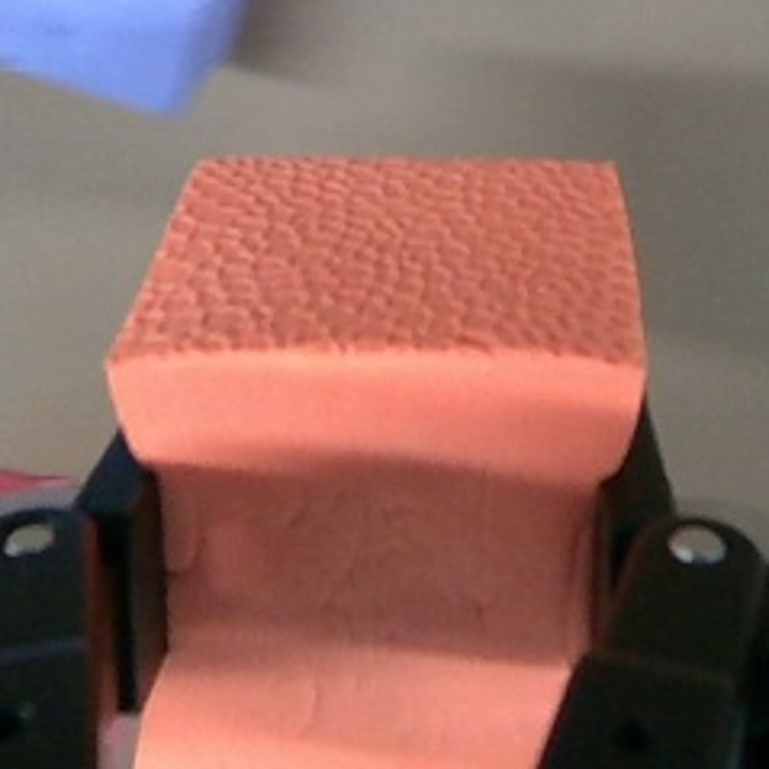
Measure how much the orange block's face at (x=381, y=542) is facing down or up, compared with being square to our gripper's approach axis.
9° down.

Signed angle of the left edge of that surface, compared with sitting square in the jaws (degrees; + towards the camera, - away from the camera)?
2

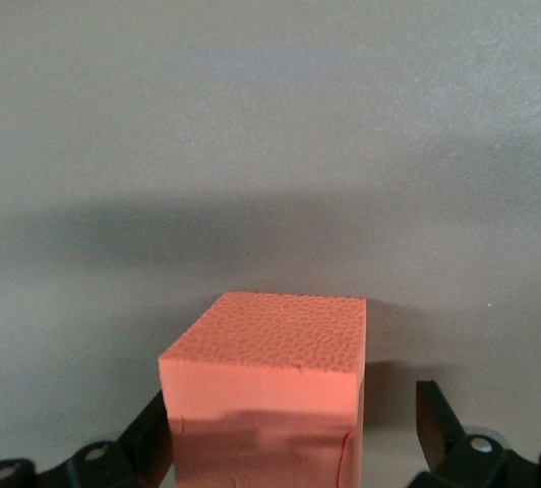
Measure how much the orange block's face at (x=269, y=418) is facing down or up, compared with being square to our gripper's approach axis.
7° down.

